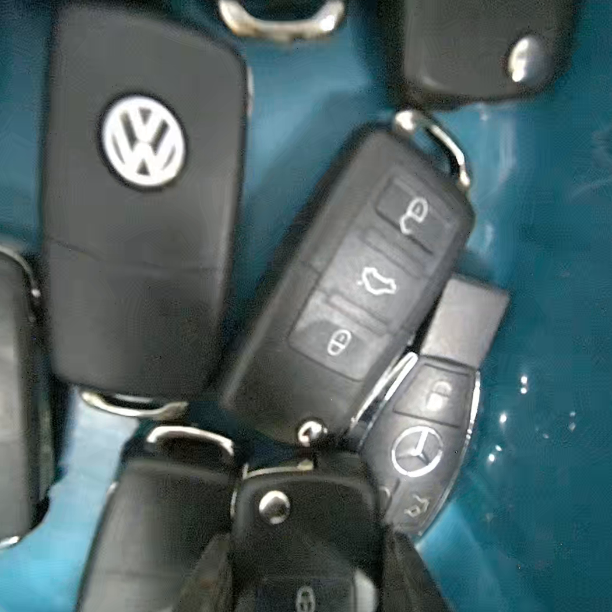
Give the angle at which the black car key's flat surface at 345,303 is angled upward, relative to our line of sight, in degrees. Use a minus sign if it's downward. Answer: -11
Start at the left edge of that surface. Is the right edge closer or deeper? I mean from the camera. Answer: deeper
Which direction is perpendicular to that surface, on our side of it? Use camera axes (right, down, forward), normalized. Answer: x=0.19, y=0.19, z=-0.96
